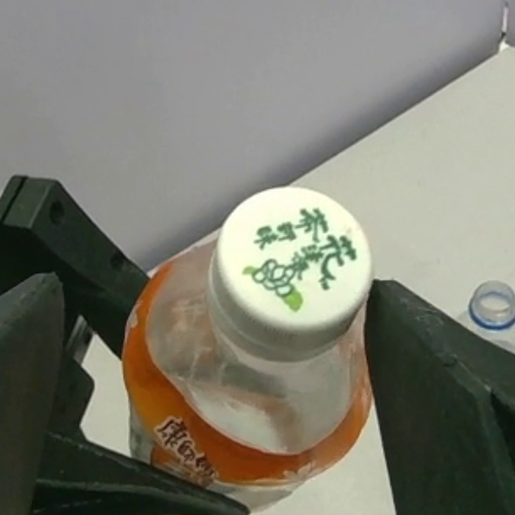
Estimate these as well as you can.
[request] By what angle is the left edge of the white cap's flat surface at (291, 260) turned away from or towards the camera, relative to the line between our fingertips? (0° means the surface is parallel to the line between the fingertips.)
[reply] 3 degrees towards
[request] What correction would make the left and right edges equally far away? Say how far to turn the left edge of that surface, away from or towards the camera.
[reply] Turn it 8 degrees away from the camera
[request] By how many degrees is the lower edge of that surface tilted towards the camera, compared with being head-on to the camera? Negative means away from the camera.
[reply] 23
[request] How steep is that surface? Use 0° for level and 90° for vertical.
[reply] 20 degrees
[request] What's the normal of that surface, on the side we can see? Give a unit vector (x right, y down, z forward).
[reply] x=0.09, y=-0.39, z=-0.91
